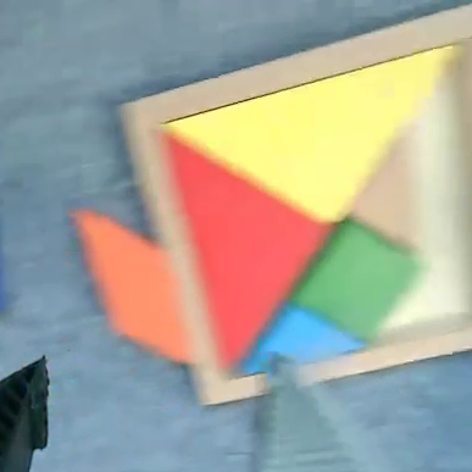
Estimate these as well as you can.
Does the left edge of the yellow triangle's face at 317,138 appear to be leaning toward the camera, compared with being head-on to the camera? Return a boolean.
True
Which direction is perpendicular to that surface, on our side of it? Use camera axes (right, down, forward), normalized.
x=0.22, y=0.22, z=-0.95
